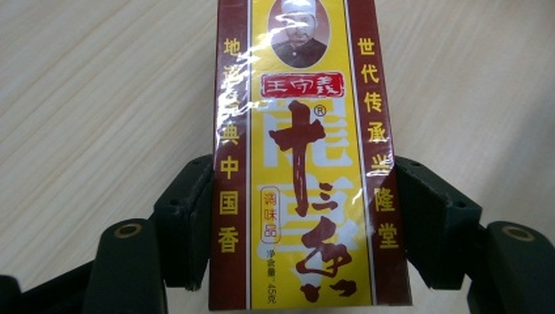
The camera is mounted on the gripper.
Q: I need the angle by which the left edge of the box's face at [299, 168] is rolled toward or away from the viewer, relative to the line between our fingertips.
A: 0 degrees
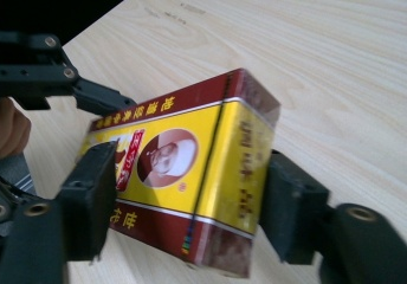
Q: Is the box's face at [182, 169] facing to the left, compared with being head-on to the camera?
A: Yes
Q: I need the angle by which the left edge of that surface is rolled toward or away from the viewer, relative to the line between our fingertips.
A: 44 degrees away from the viewer
